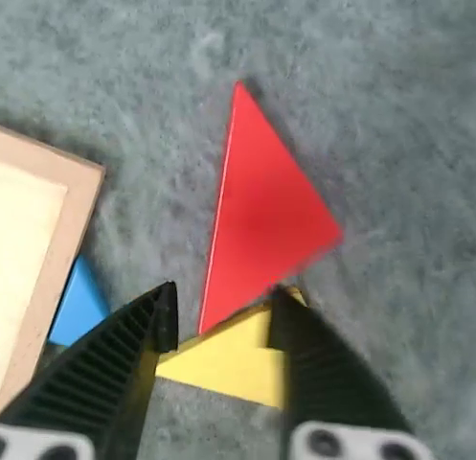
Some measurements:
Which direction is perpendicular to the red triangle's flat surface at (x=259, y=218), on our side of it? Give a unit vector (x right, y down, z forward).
(0.12, 0.23, -0.97)
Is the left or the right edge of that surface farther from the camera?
Right.
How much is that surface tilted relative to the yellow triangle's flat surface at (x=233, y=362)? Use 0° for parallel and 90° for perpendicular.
2°.
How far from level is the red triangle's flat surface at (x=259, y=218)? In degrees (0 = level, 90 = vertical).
2°.
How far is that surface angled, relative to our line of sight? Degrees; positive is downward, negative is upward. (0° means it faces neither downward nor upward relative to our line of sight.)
12
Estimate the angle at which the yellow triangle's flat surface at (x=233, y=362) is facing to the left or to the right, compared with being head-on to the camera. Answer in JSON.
{"direction": "right", "degrees": 8}
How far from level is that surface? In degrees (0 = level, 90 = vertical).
3°.
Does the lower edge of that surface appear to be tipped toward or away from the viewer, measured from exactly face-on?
Away.
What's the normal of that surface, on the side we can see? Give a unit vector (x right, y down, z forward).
(0.13, 0.26, -0.96)
